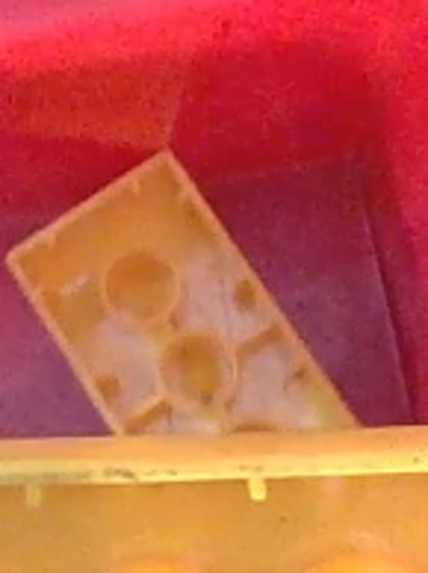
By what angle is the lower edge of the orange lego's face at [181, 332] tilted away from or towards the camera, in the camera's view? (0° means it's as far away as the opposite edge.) 2 deg towards
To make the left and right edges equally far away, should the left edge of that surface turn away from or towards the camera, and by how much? turn it 2 deg towards the camera
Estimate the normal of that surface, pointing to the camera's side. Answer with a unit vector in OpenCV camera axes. (0.00, -0.08, -1.00)
